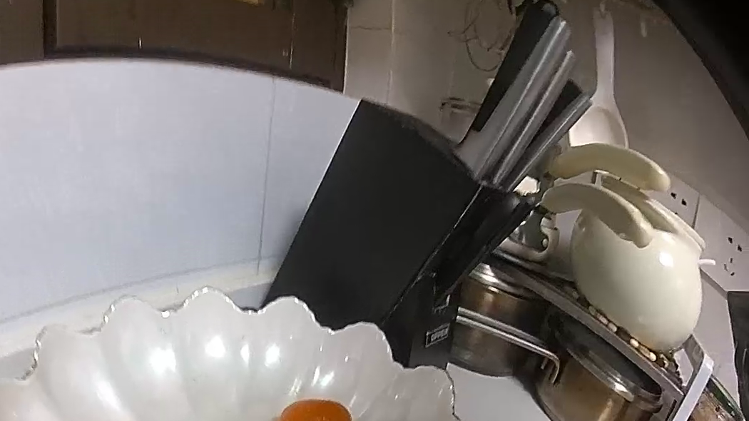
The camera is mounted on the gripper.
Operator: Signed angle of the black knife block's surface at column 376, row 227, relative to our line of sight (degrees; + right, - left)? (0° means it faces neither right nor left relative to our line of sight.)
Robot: -34
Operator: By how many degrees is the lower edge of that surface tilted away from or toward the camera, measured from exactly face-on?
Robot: Away by 1 deg.
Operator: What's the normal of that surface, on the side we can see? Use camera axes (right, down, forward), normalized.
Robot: (-0.56, -0.01, -0.83)
